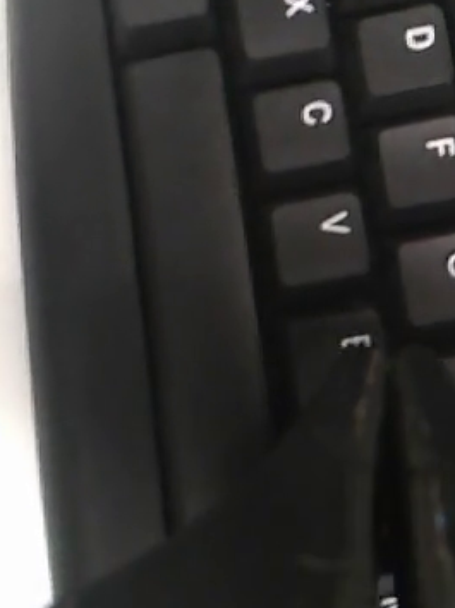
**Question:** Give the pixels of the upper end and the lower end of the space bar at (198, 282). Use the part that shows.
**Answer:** (175, 54) and (222, 517)

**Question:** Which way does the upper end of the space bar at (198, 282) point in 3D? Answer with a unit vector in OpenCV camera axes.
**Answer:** x=-0.11, y=-0.99, z=0.10

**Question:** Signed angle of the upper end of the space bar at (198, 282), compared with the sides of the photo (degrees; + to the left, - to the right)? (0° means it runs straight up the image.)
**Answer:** 6

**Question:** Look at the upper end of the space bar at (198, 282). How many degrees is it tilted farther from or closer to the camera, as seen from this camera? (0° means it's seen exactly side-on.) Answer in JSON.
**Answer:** {"direction": "farther", "degrees": 8}

